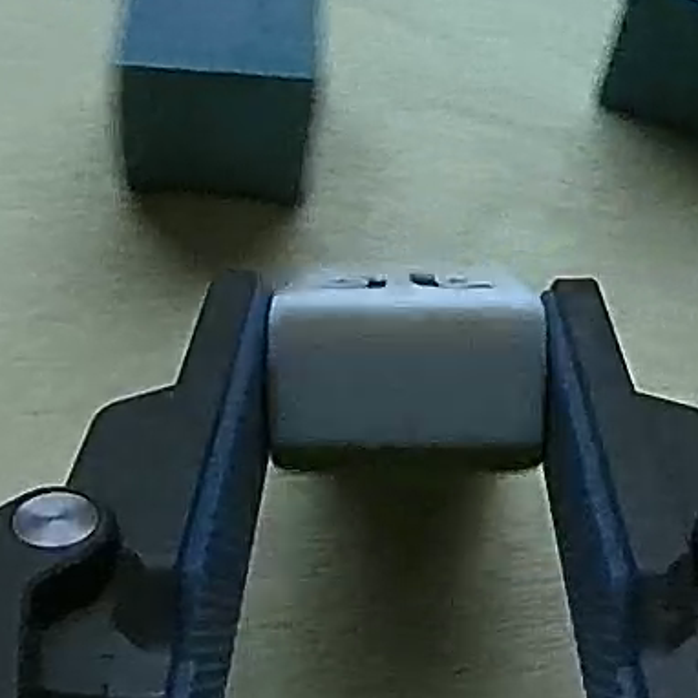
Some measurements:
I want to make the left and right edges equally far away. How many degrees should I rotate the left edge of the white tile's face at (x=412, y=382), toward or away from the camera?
0°
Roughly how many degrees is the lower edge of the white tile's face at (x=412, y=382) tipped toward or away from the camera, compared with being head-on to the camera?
2° toward
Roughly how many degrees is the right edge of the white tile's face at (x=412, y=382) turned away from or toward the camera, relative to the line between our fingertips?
2° toward
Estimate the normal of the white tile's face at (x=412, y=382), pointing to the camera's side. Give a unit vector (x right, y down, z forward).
(-0.06, -0.07, -1.00)
